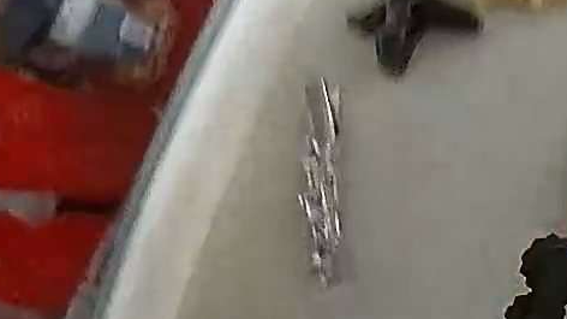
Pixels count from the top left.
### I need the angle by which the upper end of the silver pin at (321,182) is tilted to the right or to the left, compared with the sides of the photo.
1 degree left

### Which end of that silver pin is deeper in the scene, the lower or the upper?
Upper

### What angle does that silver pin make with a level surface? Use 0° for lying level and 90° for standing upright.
0 degrees

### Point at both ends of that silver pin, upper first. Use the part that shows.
(321,78) and (324,286)

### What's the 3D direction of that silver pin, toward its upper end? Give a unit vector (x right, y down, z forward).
[0.00, -0.96, 0.28]

